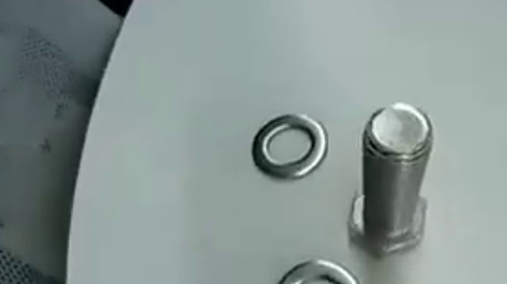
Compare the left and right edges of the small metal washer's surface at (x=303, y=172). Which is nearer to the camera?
The right edge.
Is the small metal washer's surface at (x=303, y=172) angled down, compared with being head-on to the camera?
No.
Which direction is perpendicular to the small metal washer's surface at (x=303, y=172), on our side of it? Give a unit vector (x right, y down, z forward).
x=-0.24, y=-0.57, z=-0.78
